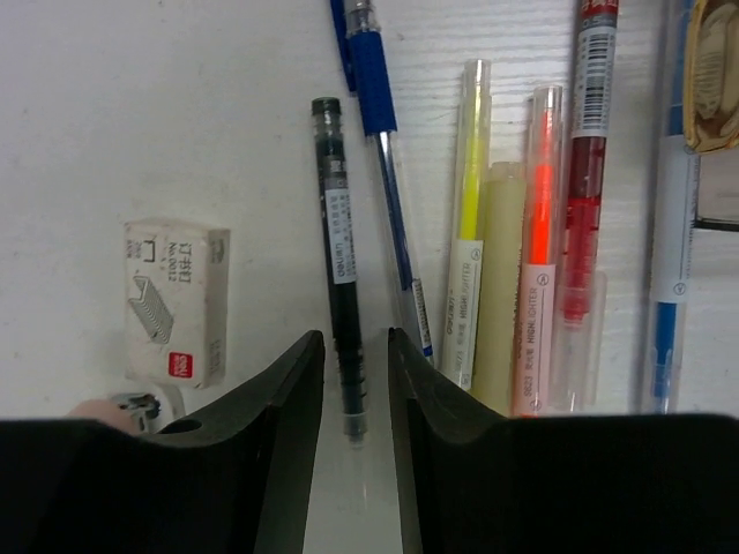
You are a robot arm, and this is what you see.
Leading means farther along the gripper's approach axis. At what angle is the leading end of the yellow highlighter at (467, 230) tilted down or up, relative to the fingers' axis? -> 48° up
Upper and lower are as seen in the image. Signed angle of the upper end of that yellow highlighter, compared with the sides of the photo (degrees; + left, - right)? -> -3
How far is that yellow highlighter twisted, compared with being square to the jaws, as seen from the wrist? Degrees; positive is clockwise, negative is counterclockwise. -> 4
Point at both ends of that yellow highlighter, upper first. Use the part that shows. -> (477, 60) and (457, 388)
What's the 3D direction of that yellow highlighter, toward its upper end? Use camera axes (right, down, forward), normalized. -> (0.03, -0.99, -0.13)
